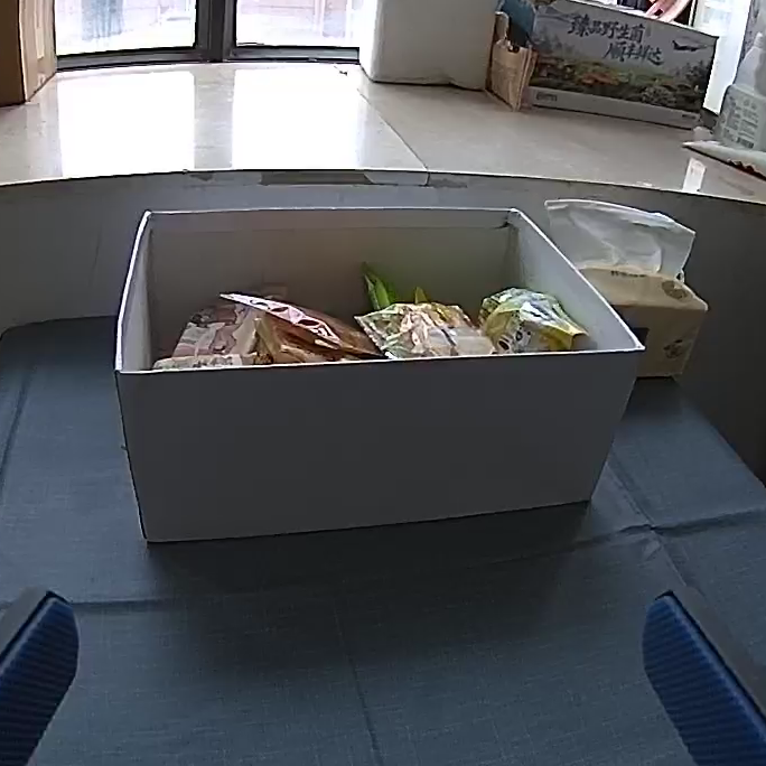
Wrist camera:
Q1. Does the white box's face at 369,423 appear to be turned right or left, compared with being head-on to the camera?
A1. Right

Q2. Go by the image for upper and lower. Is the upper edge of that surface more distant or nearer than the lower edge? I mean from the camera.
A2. Nearer

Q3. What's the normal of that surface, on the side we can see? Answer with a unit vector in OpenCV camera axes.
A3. [0.22, 0.58, -0.78]

